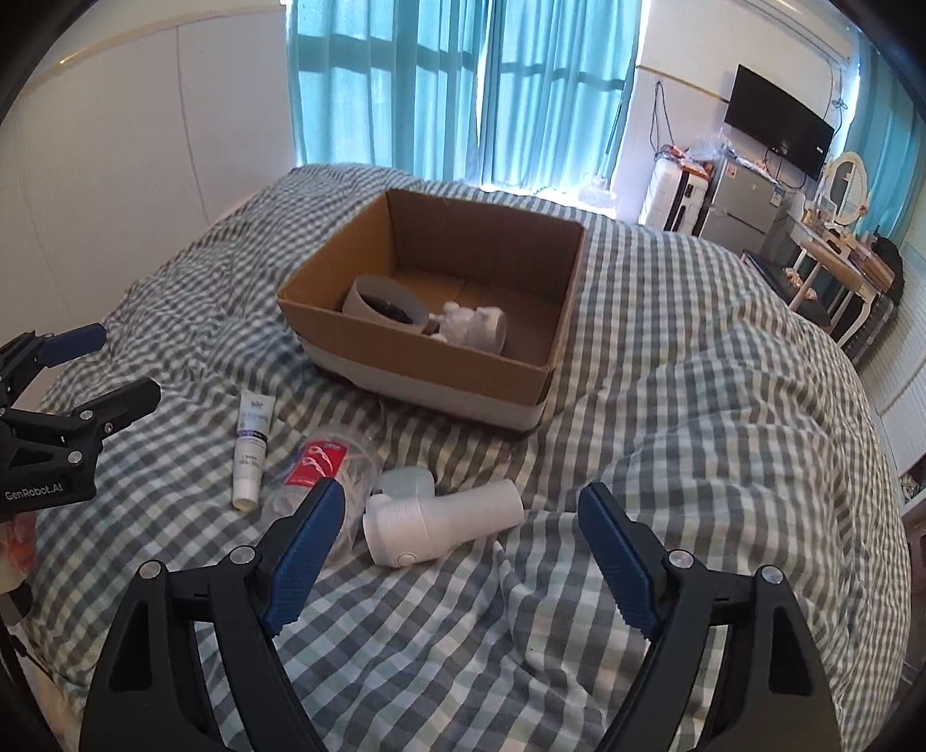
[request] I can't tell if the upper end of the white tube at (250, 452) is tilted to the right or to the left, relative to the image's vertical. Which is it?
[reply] right
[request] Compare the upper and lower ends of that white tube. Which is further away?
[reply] upper
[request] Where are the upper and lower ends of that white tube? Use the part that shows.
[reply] (260, 393) and (243, 512)
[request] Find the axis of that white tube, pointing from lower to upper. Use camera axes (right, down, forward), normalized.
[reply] x=-0.30, y=-0.59, z=0.75
